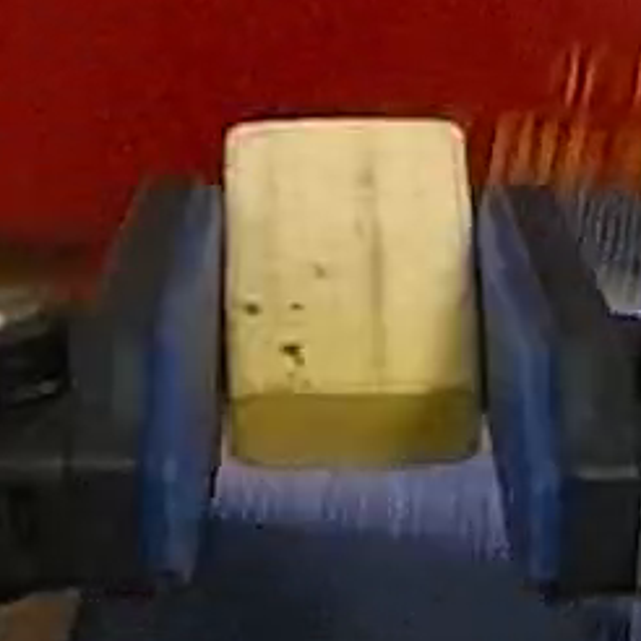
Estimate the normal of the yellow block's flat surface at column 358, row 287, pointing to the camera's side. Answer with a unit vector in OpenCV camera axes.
x=0.08, y=-0.42, z=-0.90

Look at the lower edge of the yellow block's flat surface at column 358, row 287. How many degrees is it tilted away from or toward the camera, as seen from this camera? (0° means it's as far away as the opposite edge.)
26° toward the camera

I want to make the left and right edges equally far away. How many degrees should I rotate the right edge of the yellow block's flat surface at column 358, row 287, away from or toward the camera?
Turn it 6° toward the camera

